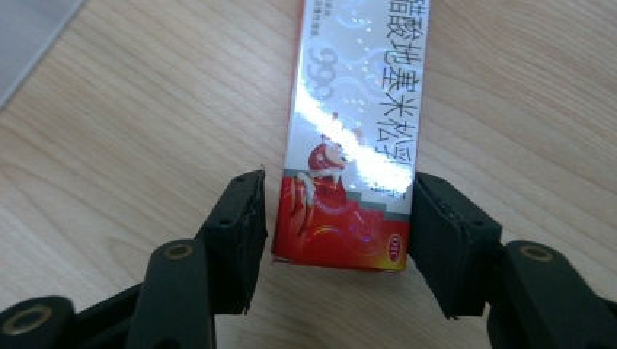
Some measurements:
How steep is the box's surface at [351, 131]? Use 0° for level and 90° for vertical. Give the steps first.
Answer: Normal (right, down, forward): [0.04, -0.04, -1.00]
Up: [0.01, -0.07, -1.00]
Result: 2°.
